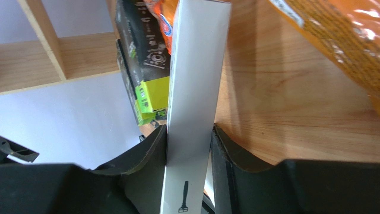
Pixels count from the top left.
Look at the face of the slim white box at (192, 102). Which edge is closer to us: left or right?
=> the left edge
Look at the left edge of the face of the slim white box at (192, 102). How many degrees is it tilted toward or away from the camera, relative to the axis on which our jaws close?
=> 7 deg toward the camera
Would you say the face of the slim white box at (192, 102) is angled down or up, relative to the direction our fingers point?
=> up
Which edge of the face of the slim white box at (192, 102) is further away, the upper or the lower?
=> the lower edge
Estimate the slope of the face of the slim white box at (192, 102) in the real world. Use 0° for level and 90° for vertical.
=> 69 deg
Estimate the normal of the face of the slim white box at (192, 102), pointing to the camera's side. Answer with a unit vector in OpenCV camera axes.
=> (0.12, 0.28, -0.95)
